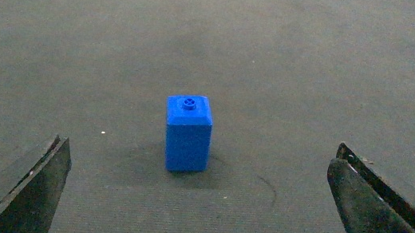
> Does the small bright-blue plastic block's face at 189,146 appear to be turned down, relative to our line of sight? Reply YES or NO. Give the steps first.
Normal (right, down, forward): (0.11, 0.64, -0.76)
Result: YES
